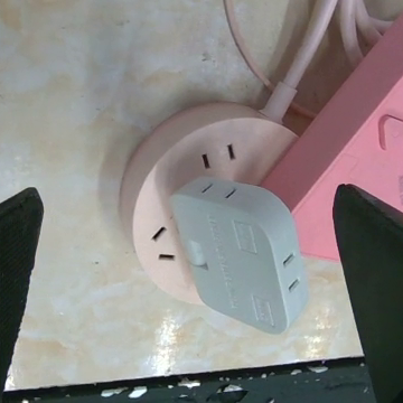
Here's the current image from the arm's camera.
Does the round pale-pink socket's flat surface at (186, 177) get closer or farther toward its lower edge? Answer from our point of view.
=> Farther.
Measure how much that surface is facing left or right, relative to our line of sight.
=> 20 deg right.
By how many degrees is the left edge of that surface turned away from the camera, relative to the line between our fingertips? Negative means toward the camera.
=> -19
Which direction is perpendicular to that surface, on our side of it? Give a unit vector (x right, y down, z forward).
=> (0.34, 0.41, -0.84)
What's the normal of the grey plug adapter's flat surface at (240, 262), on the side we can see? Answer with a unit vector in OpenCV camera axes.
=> (-0.64, 0.50, -0.58)
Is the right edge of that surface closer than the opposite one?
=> Yes.
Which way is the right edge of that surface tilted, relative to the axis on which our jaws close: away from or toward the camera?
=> Toward the camera.
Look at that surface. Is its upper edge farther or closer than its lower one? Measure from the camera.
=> Closer.
